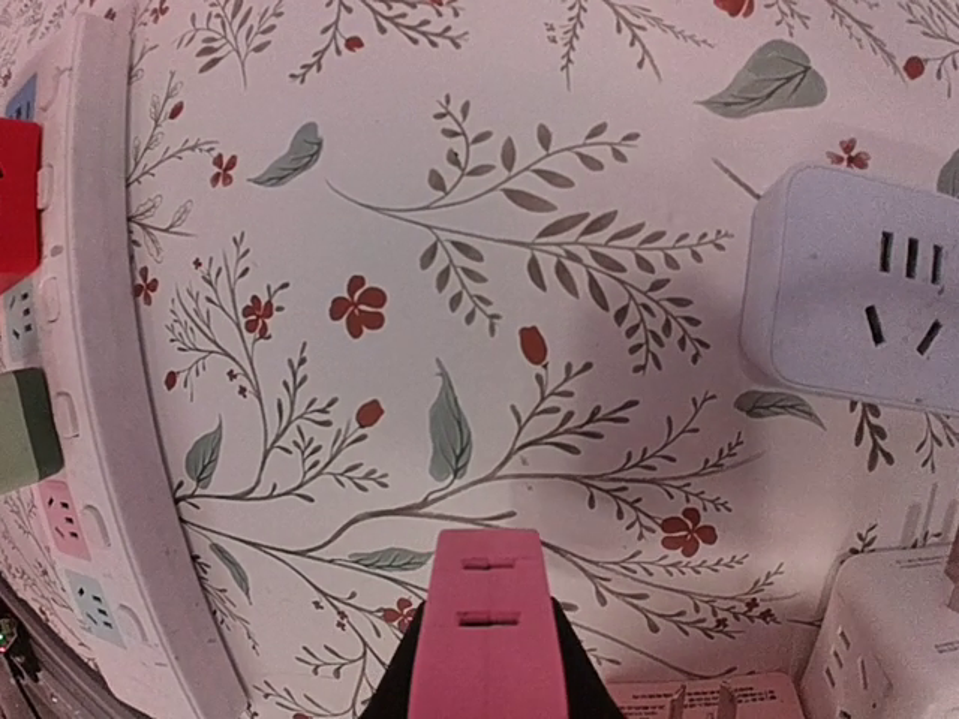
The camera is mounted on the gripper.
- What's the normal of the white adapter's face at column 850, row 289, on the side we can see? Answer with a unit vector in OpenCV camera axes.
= [-0.30, 0.14, -0.94]
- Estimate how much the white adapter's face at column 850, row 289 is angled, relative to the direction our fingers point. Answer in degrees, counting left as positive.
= 18
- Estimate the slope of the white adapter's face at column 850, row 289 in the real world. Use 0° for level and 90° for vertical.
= 2°
